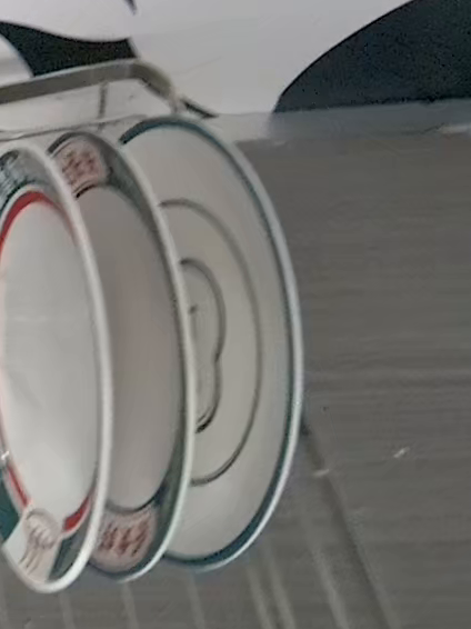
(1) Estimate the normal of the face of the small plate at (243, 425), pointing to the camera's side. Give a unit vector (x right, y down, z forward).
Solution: x=-0.83, y=-0.11, z=-0.55
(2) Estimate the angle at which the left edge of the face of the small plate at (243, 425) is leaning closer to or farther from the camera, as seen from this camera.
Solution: Farther by 55 degrees
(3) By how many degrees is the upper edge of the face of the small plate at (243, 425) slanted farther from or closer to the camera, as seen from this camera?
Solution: Farther by 7 degrees
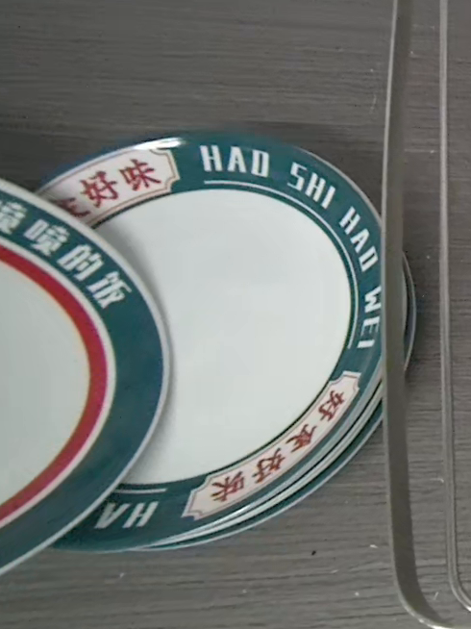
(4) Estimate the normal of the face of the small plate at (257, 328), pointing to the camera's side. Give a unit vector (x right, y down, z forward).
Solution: x=-0.56, y=-0.35, z=-0.75
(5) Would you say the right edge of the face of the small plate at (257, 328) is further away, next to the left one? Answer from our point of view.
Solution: No
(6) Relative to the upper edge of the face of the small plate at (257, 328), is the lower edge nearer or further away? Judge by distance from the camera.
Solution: Nearer
